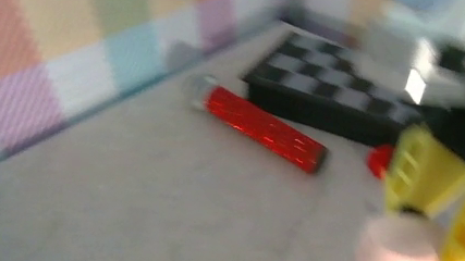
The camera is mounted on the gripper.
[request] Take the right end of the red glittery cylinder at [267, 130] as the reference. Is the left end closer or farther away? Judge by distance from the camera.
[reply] farther away
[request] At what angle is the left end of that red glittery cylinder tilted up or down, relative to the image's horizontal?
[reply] 32 degrees up
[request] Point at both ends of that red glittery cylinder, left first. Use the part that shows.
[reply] [208, 94] and [323, 164]
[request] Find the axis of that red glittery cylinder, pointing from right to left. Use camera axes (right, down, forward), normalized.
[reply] (-0.70, -0.44, 0.57)
